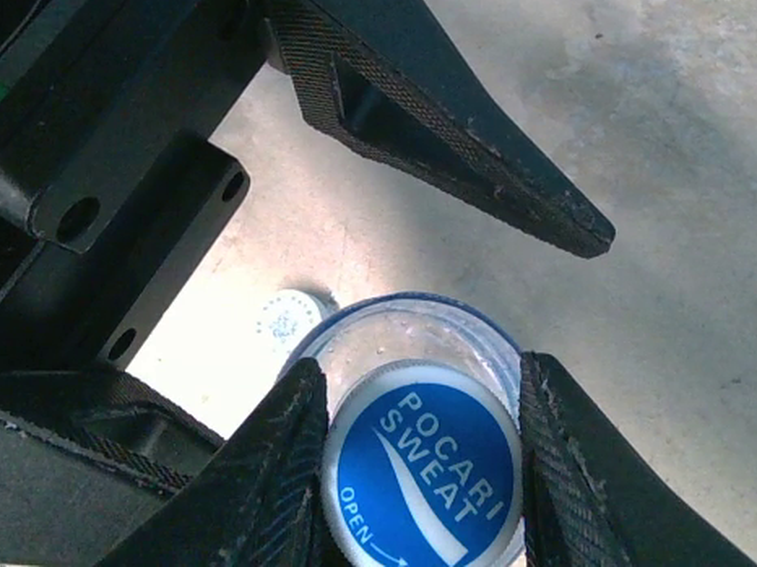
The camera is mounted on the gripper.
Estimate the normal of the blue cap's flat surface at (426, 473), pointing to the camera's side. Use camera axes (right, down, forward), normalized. [0.02, -0.17, -0.99]
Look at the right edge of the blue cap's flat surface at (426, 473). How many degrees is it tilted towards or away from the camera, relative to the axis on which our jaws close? away from the camera by 6 degrees
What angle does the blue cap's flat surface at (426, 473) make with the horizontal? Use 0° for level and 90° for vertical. 11 degrees
